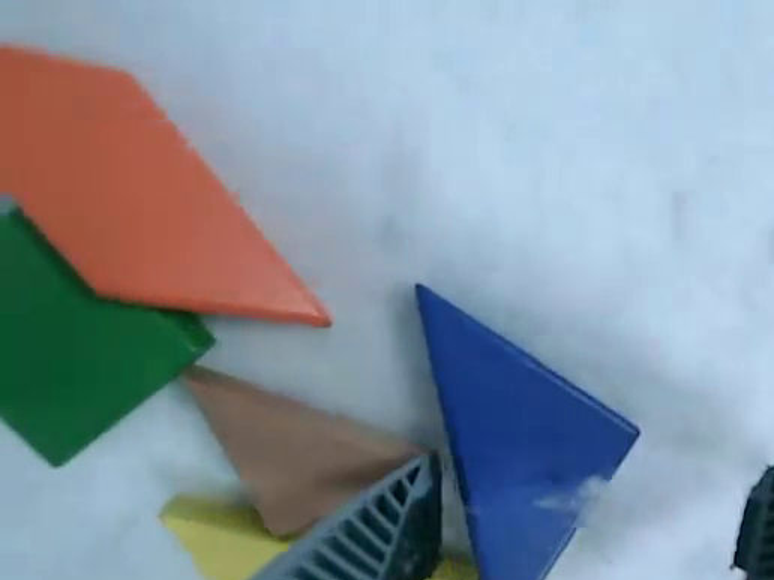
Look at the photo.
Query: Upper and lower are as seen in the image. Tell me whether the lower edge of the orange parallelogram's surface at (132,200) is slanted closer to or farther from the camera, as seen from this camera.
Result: closer to the camera
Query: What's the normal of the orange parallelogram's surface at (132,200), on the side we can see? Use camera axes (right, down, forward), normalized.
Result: x=0.19, y=-0.07, z=-0.98
